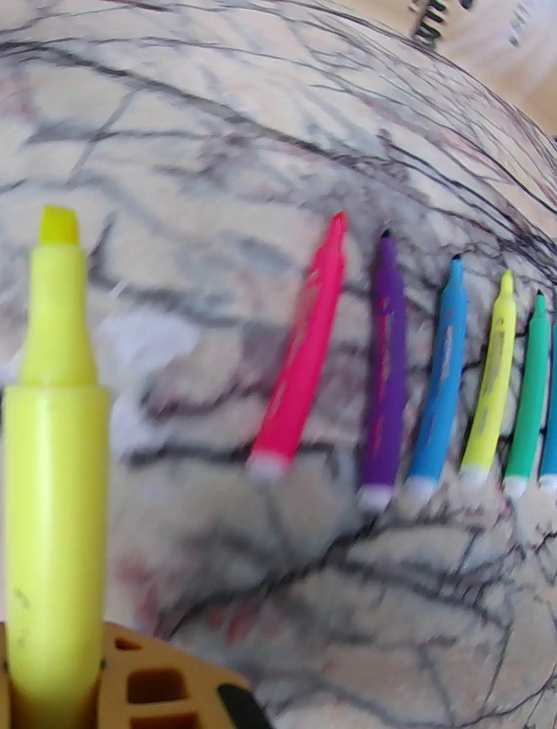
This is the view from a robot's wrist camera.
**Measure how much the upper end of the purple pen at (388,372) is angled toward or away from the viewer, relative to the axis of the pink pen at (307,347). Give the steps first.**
Ends: upper (385,230); lower (372,512)
Axis, lower to upper (right, down, forward): x=0.15, y=-0.90, z=0.41
Other ends: upper (338,211); lower (261,482)
Other axis, lower to upper: x=0.30, y=-0.85, z=0.42
Result: 3° toward

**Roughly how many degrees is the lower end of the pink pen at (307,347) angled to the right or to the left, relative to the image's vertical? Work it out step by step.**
Ends: lower (261,482); upper (338,211)
Result: 16° left

